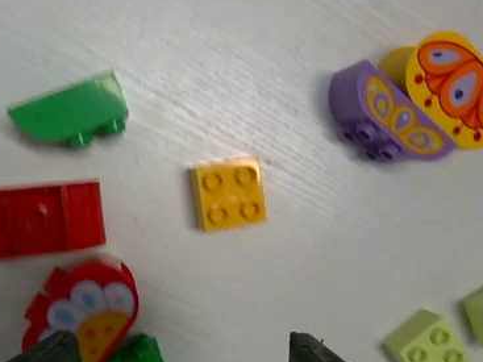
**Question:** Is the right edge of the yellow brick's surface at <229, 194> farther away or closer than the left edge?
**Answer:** farther away

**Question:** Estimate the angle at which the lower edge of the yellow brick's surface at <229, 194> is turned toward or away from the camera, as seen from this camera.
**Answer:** 4 deg away from the camera

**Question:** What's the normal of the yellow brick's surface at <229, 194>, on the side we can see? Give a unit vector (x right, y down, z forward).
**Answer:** x=0.23, y=0.04, z=-0.97

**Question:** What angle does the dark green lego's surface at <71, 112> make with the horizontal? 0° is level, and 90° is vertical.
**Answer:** 2 deg

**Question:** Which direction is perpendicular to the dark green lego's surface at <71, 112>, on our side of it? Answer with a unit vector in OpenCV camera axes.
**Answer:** x=0.28, y=0.00, z=-0.96

